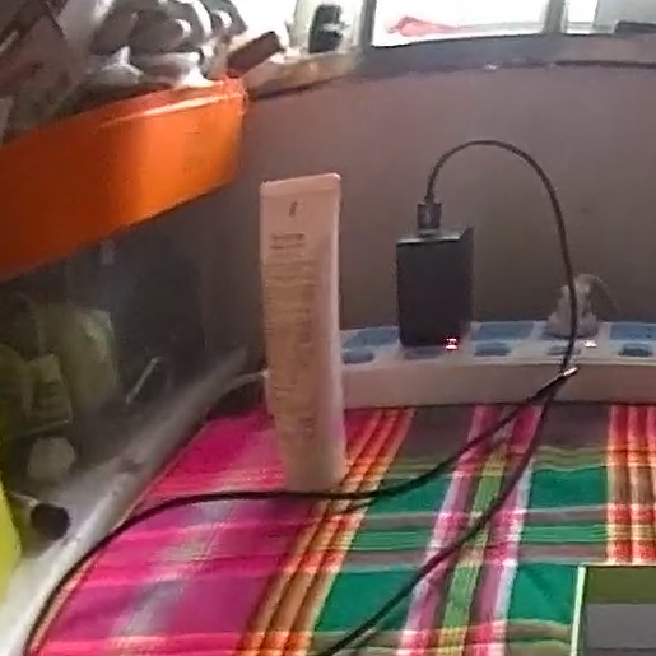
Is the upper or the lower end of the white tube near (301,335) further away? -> The lower end
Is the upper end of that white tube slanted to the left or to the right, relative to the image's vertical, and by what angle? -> To the left by 4 degrees
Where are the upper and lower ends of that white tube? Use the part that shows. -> (296,175) and (320,494)
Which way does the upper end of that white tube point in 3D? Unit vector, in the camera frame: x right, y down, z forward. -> (-0.13, -0.98, -0.17)
